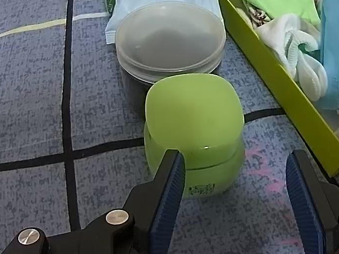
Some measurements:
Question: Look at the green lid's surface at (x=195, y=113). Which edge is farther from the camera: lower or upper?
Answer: Upper.

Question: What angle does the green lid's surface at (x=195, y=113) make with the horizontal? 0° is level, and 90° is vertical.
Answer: 1 deg.

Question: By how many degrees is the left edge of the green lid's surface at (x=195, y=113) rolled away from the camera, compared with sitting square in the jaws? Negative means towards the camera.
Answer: -7

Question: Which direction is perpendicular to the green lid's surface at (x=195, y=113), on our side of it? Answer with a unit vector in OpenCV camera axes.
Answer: [-0.03, -0.55, -0.83]

